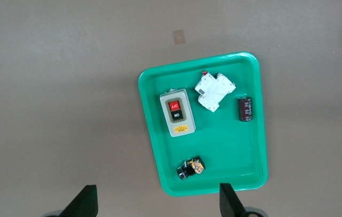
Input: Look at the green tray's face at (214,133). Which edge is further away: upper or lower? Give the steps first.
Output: Normal (right, down, forward): (-0.11, 0.27, -0.96)
Result: The lower edge
